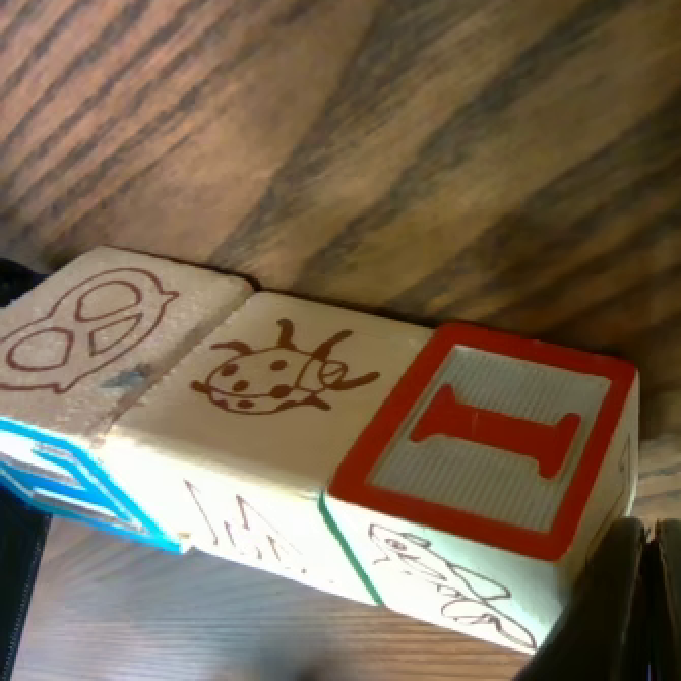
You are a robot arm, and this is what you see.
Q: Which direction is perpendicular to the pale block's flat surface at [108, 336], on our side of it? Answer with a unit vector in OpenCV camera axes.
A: x=-0.28, y=-0.67, z=-0.68
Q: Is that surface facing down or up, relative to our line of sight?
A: up
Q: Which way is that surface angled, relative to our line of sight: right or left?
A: left
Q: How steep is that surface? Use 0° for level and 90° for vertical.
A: 88 deg
